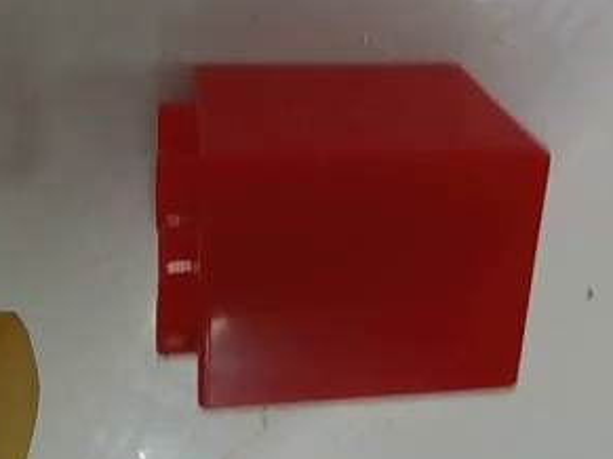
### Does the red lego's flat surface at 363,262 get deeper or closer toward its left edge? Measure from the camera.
closer

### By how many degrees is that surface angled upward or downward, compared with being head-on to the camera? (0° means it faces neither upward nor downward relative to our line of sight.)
32° downward

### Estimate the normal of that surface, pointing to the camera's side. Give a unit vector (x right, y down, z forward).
(0.16, 0.48, -0.86)

